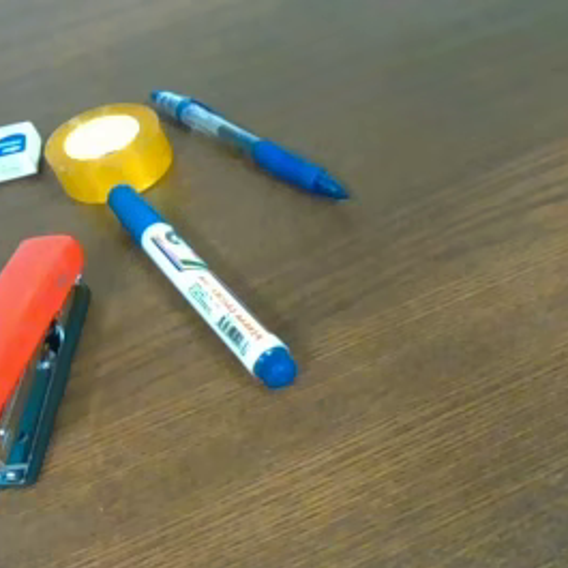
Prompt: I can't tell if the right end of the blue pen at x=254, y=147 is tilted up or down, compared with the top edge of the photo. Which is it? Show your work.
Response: Ends: right x=347, y=198; left x=152, y=92
Result: down

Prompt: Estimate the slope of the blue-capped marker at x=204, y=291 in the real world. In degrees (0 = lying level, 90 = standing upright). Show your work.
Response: Ends: upper x=113, y=188; lower x=287, y=385
Axis, lower to upper (right, down, forward): [-0.52, -0.52, 0.67]
Up: [-0.23, -0.68, -0.70]
Result: 0°

